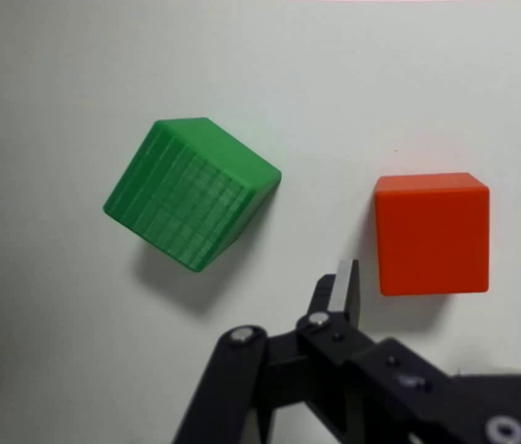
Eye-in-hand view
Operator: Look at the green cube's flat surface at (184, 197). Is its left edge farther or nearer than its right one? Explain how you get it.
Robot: Normal (right, down, forward): (-0.28, 0.25, -0.93)
Result: Farther.
